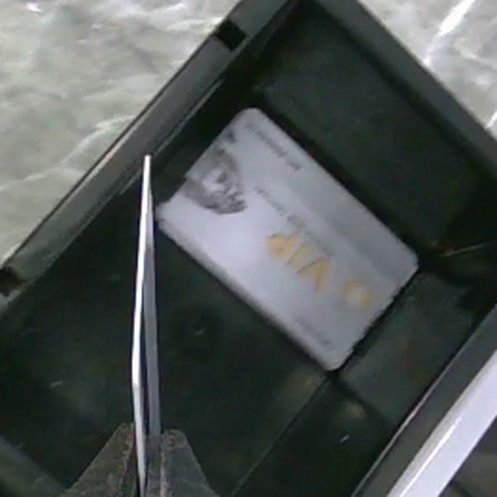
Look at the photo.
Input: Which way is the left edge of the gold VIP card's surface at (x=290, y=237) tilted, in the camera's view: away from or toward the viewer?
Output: toward
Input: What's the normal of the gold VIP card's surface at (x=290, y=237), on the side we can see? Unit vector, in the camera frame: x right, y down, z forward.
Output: x=0.24, y=-0.12, z=-0.96
